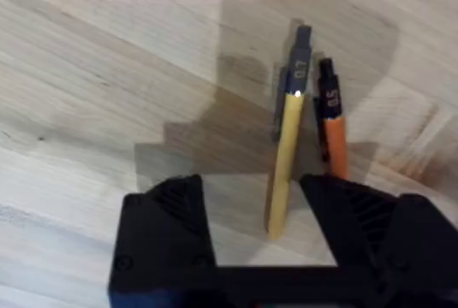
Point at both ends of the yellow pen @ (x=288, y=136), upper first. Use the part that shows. (x=305, y=26) and (x=273, y=238)
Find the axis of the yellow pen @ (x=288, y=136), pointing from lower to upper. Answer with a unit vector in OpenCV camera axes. (0.03, -0.86, -0.52)
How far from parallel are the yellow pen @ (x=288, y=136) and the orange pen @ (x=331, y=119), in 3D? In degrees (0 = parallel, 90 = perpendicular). 16°
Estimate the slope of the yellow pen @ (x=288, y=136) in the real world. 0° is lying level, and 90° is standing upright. 0°
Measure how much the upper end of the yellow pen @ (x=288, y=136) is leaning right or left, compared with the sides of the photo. Right by 9°
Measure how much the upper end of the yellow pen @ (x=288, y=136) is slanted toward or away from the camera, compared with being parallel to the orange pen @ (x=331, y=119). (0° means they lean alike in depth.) 0°
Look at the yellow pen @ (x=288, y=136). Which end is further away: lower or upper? Lower
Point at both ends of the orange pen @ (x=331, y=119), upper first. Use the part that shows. (x=324, y=58) and (x=338, y=178)
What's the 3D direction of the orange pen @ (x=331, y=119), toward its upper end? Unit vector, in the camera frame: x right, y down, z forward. (-0.24, -0.85, -0.47)
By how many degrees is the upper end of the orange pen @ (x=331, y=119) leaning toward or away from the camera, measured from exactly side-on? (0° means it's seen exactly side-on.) Toward by 26°
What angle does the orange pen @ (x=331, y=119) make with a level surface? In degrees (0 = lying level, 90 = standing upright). 5°
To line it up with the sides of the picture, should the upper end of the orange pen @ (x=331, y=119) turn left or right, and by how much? Turn it right by 7°
